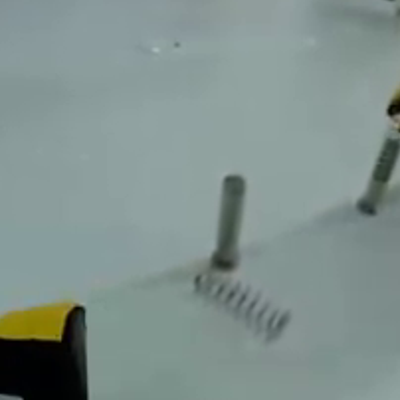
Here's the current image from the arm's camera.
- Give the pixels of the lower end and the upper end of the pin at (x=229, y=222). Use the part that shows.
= (x=224, y=269) and (x=235, y=174)
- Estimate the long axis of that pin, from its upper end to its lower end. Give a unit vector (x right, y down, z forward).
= x=-0.07, y=0.78, z=0.62
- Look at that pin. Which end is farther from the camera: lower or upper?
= the lower end
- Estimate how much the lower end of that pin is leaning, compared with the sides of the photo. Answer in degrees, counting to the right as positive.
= -7
